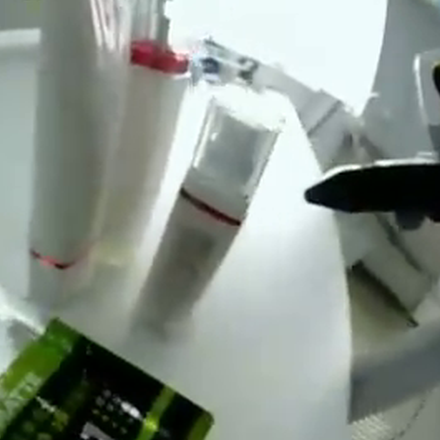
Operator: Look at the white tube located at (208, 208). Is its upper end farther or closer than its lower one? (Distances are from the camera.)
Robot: Closer
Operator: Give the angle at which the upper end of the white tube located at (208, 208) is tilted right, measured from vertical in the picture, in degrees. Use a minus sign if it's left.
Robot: 21
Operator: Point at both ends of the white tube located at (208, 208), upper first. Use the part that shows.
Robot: (247, 87) and (153, 327)
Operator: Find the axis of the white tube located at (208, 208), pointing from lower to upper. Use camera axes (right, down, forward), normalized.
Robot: x=0.41, y=-0.83, z=-0.39
